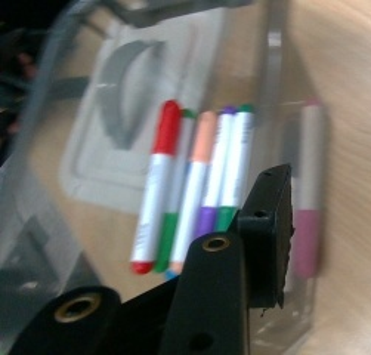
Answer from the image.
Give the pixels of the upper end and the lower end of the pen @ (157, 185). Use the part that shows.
(174, 101) and (140, 273)
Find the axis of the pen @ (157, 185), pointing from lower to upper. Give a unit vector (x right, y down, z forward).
(0.17, -0.98, 0.06)
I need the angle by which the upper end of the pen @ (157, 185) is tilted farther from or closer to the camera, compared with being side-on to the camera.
Farther by 2°.
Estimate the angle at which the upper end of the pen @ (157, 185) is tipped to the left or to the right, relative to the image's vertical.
Right by 11°.
